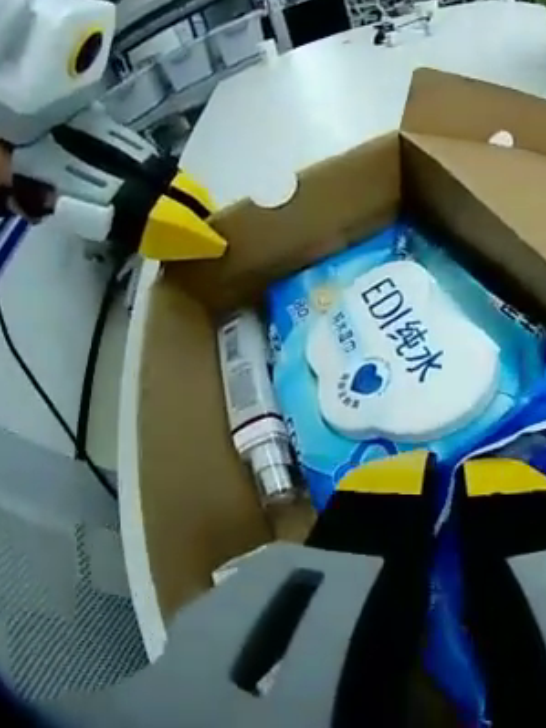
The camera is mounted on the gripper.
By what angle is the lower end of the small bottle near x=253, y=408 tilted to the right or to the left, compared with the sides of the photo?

13 deg to the right

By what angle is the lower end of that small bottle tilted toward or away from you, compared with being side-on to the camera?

34 deg toward me

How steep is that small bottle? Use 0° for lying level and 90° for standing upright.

3 deg

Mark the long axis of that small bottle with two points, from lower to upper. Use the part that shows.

x=280, y=502 and x=235, y=311

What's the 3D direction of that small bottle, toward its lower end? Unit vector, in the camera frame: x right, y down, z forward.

(0.19, 0.77, -0.61)

